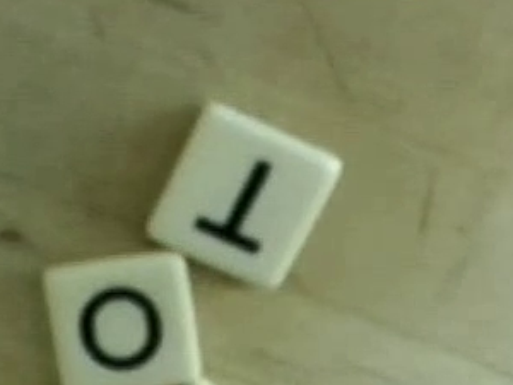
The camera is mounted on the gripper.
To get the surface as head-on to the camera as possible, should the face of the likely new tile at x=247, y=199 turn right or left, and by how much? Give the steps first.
Normal (right, down, forward): x=0.09, y=0.23, z=-0.97
Result: turn it left by 5 deg
